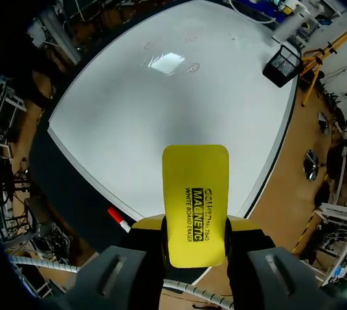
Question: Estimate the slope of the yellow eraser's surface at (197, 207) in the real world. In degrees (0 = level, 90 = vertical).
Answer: 3 degrees

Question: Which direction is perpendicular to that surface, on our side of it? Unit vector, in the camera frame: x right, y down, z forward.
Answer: x=-0.10, y=-0.08, z=-0.99

